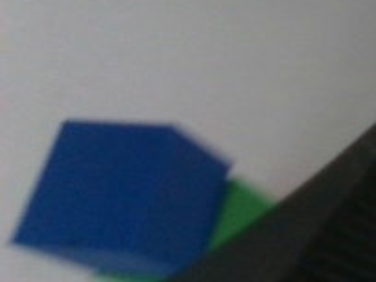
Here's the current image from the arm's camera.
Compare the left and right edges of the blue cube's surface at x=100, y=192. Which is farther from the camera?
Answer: The left edge.
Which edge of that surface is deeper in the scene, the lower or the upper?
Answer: The upper edge.
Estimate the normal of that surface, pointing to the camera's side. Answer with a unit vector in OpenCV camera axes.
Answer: x=-0.46, y=-0.33, z=-0.83
